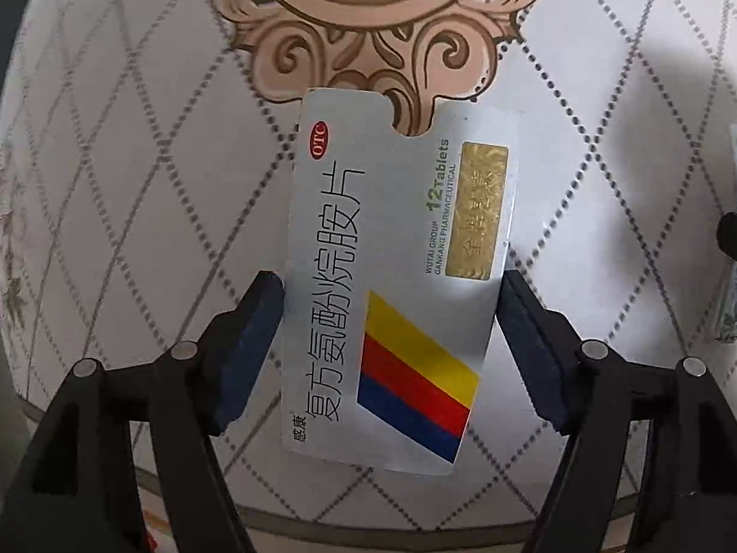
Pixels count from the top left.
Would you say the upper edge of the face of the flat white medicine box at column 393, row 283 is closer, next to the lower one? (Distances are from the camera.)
yep
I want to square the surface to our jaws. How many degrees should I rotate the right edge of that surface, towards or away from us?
turn it 7° away from us
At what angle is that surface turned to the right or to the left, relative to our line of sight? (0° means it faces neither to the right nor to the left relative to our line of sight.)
5° left
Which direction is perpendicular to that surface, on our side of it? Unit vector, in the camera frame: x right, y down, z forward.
(-0.15, 0.26, -0.95)
